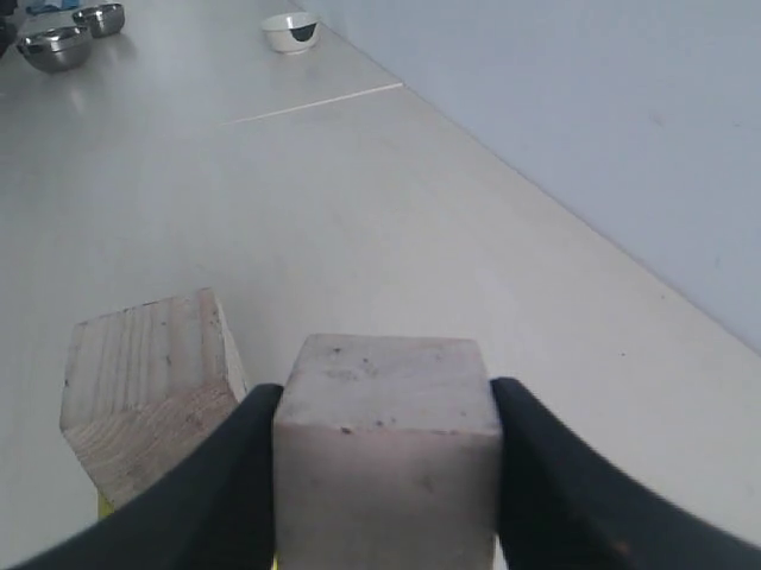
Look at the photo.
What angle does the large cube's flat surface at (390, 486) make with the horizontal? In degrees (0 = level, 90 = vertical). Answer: 65 degrees.
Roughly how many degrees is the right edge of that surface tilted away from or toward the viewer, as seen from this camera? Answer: 2 degrees toward.
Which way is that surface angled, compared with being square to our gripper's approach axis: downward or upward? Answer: Up.
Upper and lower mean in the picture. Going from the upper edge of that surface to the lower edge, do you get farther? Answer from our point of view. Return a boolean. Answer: True
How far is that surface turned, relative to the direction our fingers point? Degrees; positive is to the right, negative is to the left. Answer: -4
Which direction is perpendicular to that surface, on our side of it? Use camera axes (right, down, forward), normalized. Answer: x=-0.05, y=0.24, z=-0.97
